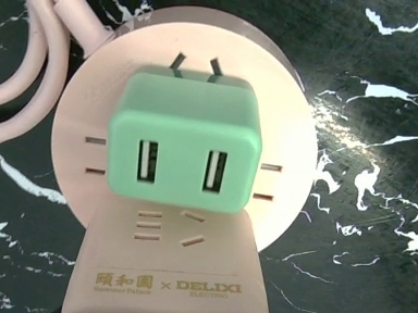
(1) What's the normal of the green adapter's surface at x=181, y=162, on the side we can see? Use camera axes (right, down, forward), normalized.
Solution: x=-0.01, y=0.42, z=-0.91
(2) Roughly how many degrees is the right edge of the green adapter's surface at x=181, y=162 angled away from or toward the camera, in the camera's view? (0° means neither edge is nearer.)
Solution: 4 degrees toward
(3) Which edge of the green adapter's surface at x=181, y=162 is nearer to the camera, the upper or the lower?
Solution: Upper
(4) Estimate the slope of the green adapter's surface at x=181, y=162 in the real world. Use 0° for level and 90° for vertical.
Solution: 0 degrees
